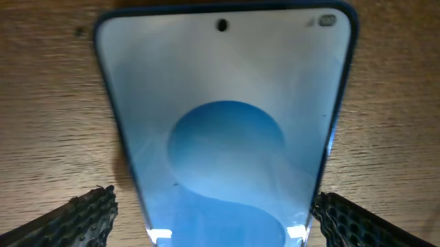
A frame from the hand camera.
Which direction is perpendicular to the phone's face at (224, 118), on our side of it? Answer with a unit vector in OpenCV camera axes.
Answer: [0.00, 0.48, -0.88]
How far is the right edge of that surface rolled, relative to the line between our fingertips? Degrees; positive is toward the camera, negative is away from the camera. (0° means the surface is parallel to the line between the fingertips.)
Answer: 0
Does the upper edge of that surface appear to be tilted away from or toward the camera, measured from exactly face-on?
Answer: toward the camera
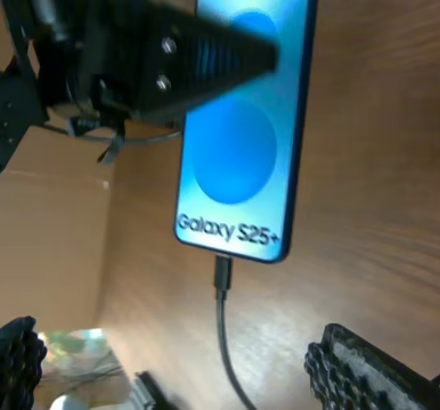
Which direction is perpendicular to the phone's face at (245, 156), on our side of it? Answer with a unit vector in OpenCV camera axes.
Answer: [-0.59, 0.02, -0.81]
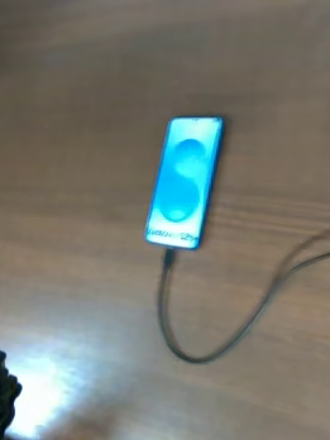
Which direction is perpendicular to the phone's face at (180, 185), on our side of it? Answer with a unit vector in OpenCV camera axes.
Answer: [-0.54, -0.20, -0.82]
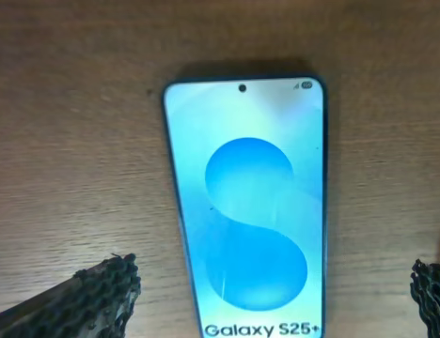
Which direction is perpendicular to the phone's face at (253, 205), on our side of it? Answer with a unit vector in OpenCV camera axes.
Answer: [-0.19, 0.33, -0.92]
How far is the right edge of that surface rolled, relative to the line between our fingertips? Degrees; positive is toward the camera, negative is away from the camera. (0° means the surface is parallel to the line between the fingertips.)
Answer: 0
